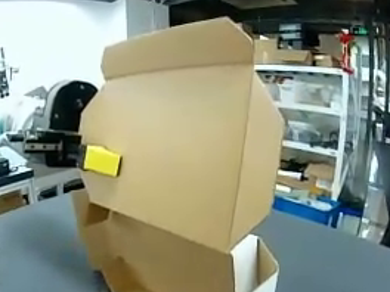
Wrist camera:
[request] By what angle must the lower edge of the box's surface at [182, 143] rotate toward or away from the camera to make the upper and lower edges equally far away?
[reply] Turn it 11° away from the camera
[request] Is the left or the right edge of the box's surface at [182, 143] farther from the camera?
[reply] The left edge
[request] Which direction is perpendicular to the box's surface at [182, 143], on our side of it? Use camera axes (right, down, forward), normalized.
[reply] (-0.62, -0.14, -0.77)
